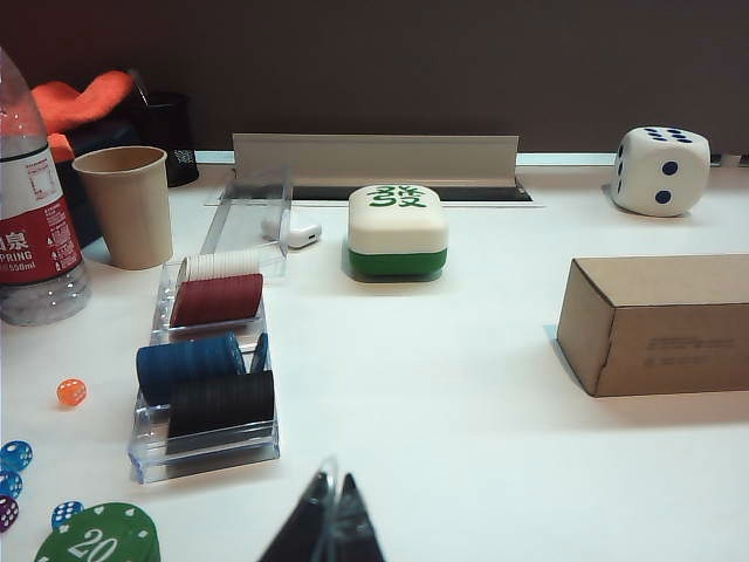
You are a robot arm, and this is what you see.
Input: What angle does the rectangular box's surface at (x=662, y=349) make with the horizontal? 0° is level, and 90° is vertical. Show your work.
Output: Normal (right, down, forward): [0.05, 0.46, -0.89]
Up: [0.00, -0.87, -0.50]
Result: 87 degrees
